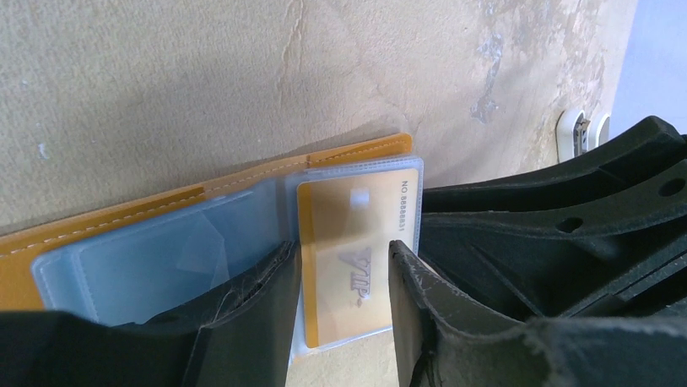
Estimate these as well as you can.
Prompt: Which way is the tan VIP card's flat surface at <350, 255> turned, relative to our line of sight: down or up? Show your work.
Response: Normal (right, down, forward): (0.35, 0.34, -0.87)
Result: down

